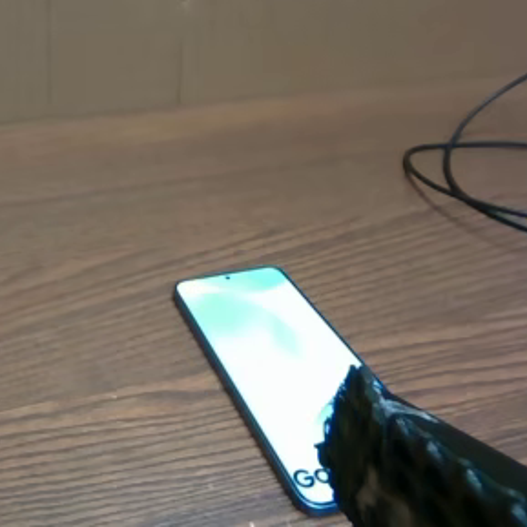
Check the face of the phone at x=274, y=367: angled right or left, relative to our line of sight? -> right
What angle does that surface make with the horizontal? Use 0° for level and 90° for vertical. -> 1°
